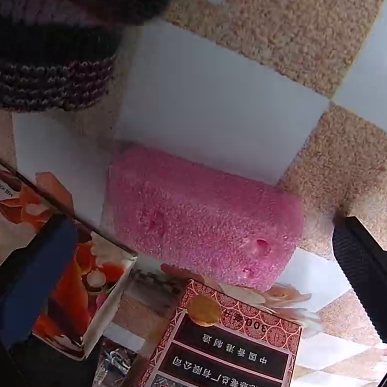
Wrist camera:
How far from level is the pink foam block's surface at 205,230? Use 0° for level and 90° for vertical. 10°
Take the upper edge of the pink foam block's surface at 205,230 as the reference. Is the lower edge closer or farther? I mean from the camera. Farther
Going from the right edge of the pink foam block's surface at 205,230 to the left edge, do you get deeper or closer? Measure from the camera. Deeper
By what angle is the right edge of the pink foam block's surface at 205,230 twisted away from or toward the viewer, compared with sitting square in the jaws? Toward by 15°
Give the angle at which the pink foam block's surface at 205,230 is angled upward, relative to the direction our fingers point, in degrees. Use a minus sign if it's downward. -4
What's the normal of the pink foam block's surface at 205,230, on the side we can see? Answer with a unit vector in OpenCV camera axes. x=-0.29, y=0.49, z=-0.82
